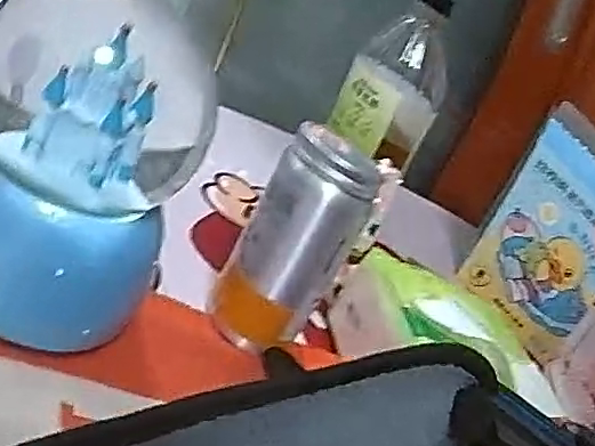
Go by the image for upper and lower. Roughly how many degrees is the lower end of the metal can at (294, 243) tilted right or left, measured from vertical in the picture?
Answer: Left by 30 deg
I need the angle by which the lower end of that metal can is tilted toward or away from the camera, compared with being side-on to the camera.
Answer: Away by 19 deg
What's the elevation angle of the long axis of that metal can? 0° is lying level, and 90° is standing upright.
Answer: 83 deg
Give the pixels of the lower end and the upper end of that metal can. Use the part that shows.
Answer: (233, 342) and (348, 141)
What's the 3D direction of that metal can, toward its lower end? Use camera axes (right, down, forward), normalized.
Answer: x=-0.51, y=0.81, z=0.29
